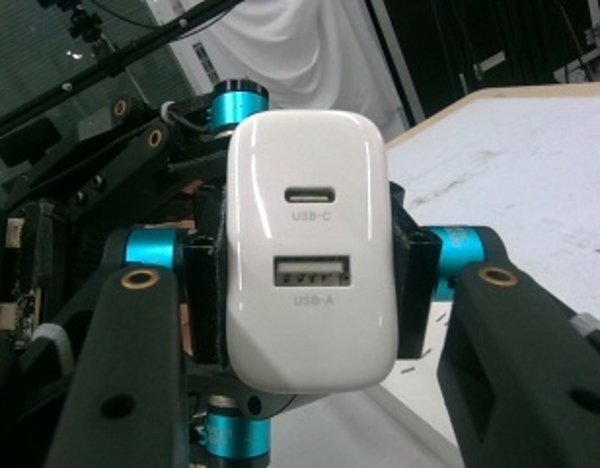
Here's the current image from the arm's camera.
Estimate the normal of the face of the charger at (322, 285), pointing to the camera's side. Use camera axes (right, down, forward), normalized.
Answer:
x=0.18, y=-0.17, z=-0.97
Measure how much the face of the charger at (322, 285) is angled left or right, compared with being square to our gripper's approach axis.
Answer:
right by 5 deg
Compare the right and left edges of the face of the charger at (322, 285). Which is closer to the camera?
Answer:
left
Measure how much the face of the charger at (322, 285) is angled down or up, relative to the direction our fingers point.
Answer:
up by 28 deg
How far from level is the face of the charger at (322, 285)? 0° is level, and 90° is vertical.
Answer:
64 deg
